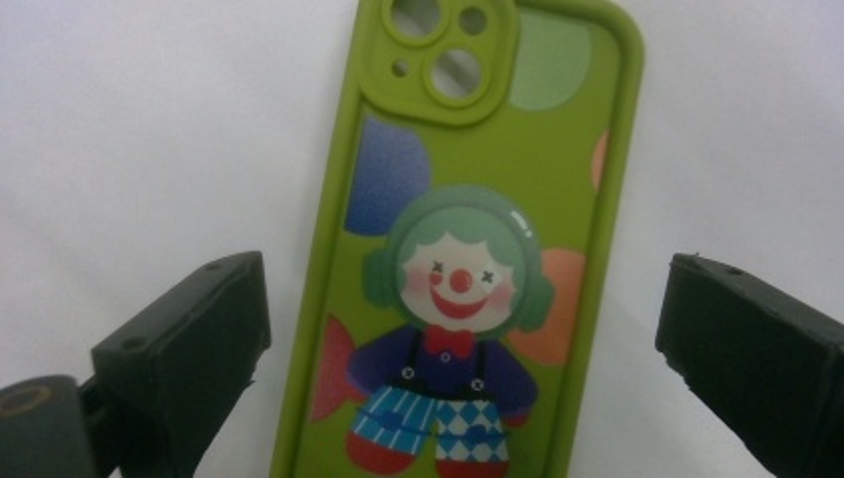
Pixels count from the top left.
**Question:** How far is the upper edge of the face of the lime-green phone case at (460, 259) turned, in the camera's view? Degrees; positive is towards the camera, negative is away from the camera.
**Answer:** 4

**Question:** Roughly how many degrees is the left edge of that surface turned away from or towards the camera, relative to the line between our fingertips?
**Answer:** 2° towards.

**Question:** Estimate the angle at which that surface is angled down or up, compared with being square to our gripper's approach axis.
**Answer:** 16° up.

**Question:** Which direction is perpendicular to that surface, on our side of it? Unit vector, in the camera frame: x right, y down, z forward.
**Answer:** x=0.05, y=0.03, z=-1.00

